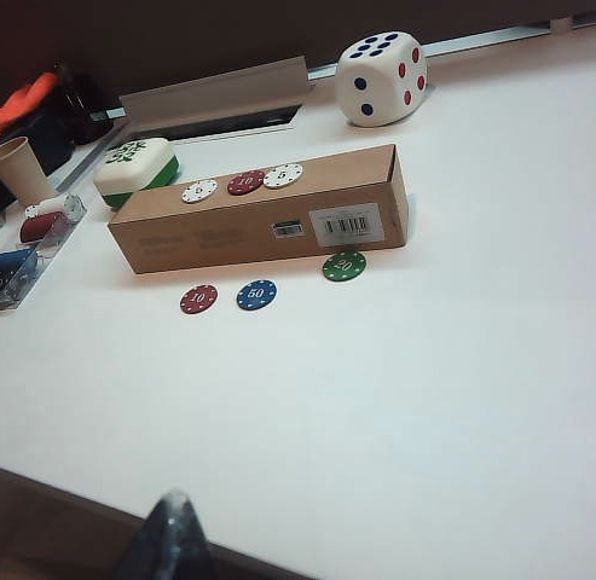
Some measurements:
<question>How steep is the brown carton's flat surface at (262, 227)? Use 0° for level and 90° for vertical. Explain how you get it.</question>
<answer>Normal (right, down, forward): [-0.22, 0.65, -0.73]
Up: [-0.28, -0.73, -0.63]
Result: 87 degrees.</answer>
